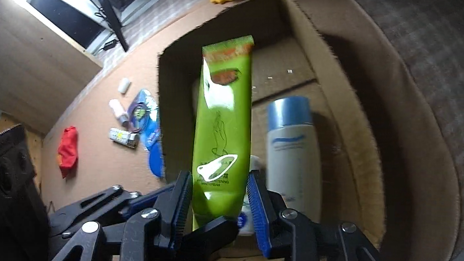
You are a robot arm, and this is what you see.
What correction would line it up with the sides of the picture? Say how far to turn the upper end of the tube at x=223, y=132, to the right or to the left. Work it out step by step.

Ends: upper x=231, y=33; lower x=215, y=231
Result: turn it 5 degrees to the left

